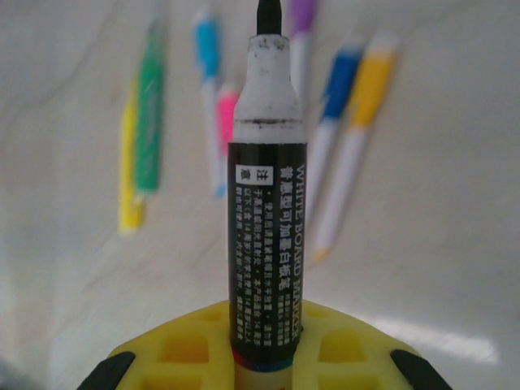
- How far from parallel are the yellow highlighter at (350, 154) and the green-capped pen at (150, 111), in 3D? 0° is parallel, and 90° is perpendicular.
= 10°.
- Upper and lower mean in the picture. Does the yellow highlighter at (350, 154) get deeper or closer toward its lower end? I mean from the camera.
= Deeper.
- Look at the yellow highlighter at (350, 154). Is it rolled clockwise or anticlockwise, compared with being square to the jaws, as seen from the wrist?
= Clockwise.
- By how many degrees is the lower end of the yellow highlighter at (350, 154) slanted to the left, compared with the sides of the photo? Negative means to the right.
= 17
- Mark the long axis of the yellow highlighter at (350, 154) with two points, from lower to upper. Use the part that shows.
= (318, 260) and (386, 33)
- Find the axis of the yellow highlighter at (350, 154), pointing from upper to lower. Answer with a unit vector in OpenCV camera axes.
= (-0.20, 0.93, 0.31)
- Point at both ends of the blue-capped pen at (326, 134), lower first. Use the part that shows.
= (303, 221) and (352, 36)
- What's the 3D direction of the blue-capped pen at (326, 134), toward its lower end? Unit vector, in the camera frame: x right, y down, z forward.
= (-0.19, 0.92, 0.34)
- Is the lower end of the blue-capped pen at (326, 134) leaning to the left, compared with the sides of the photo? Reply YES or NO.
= YES
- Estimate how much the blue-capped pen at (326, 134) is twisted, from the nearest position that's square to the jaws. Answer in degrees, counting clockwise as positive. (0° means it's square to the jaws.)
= 12
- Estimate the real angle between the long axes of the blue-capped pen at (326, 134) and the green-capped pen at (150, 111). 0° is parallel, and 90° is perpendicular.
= 11°.
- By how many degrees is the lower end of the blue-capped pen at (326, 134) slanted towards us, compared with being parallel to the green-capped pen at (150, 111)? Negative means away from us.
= -9
